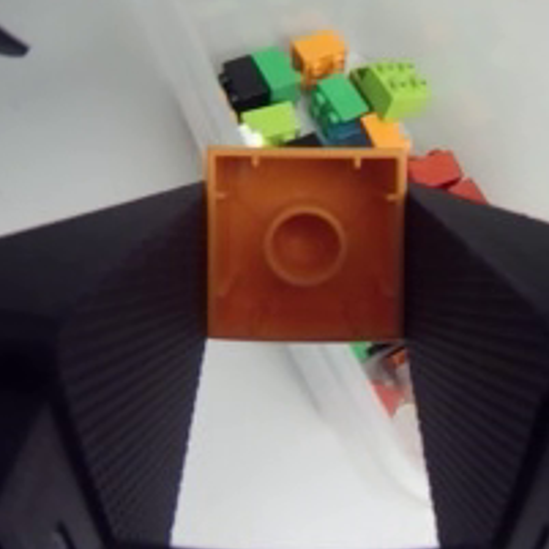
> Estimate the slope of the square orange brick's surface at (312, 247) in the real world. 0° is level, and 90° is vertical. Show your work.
Normal (right, down, forward): (-0.07, 0.22, -0.97)
Up: (0.09, -0.28, -0.96)
Result: 31°
